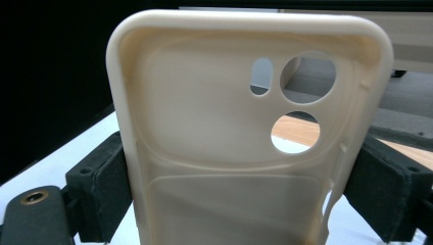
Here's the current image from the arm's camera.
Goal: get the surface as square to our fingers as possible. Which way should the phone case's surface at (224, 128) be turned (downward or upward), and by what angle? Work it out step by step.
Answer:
Normal (right, down, forward): (-0.04, 0.37, -0.93)
Fingers: (-0.01, -0.31, 0.95)
Result: Turn it 4° upward.
